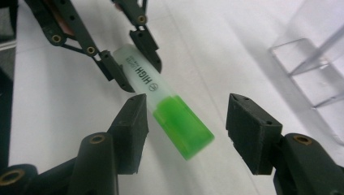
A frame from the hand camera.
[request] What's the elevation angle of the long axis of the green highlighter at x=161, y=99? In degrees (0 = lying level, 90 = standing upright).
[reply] 8°
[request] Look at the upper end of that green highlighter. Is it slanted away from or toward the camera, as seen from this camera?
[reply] away
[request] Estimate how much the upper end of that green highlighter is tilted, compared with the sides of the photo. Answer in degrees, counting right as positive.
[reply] -38
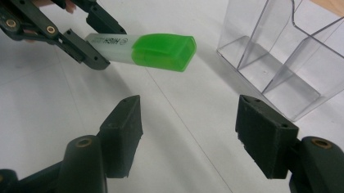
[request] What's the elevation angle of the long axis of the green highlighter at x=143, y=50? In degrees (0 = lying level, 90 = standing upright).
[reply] 20°
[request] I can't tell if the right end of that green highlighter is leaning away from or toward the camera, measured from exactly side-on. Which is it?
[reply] toward
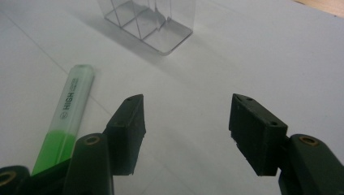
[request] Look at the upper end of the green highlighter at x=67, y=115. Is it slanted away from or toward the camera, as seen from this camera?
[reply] away
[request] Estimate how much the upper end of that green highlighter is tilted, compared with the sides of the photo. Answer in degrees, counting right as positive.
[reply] 19
